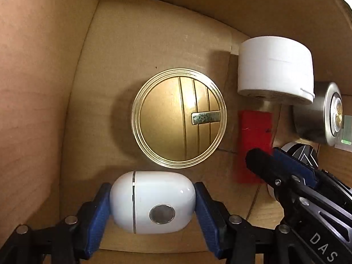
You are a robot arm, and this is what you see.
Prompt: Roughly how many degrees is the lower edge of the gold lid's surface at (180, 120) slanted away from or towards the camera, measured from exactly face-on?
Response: 7 degrees away from the camera

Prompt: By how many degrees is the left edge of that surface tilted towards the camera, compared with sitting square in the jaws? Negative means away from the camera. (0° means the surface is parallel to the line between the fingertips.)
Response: 6

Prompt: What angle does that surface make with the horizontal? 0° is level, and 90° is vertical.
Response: 3 degrees

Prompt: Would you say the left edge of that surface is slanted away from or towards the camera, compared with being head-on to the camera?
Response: Towards the camera

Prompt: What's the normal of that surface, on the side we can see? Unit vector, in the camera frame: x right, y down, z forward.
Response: [0.26, 0.17, -0.95]

